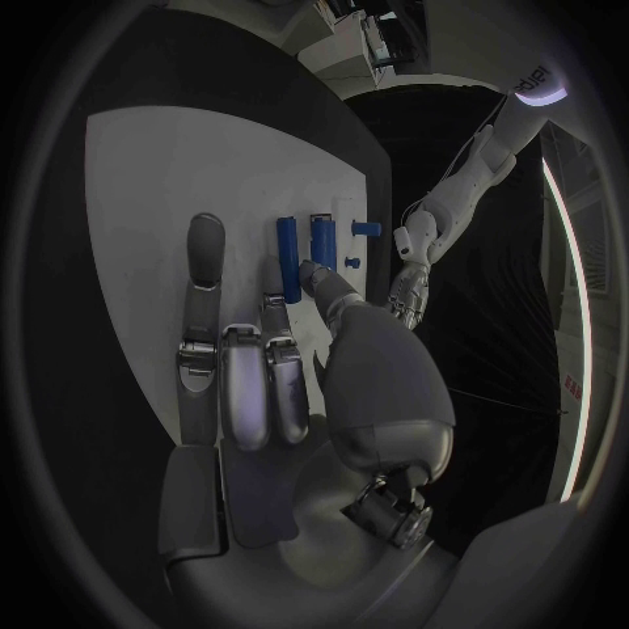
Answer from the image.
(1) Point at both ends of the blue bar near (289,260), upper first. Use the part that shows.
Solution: (285,217) and (294,303)
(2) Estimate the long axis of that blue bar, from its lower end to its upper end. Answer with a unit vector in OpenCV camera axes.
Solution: x=-0.09, y=-0.92, z=-0.39
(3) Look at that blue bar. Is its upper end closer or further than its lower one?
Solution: closer
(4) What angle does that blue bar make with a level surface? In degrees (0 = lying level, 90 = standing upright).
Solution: 1 degree
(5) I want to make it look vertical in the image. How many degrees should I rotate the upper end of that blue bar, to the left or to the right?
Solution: turn it right by 6 degrees
